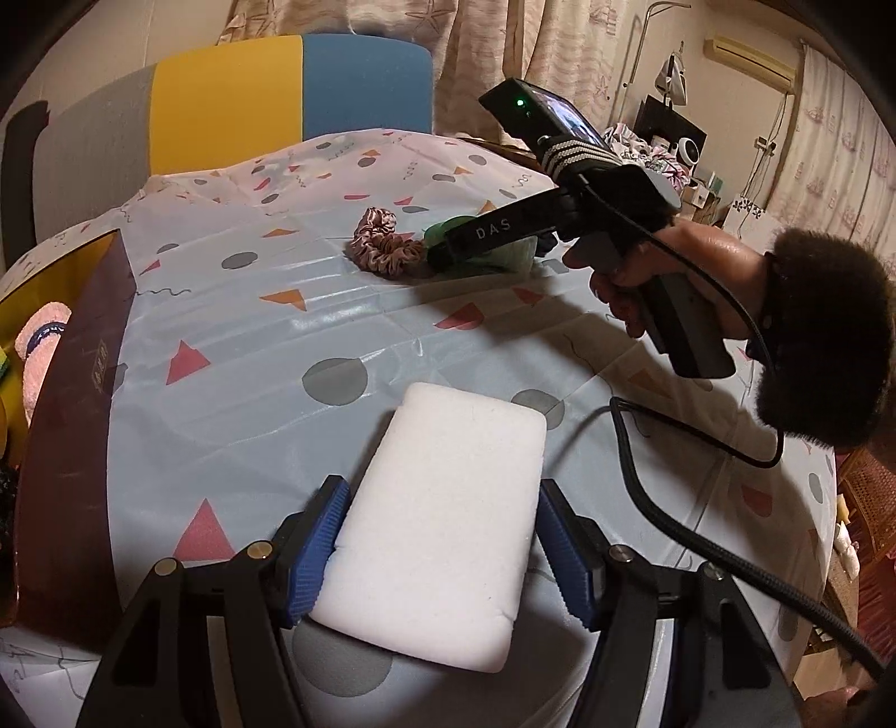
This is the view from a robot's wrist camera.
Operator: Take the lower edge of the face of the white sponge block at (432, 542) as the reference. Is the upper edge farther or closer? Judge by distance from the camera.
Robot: Farther
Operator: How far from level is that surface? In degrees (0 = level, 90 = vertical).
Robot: 7°
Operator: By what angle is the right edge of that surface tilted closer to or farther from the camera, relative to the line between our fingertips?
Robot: Farther from the camera by 1°
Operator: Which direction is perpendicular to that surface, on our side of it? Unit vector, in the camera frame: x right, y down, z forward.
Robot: (0.05, -0.73, -0.68)
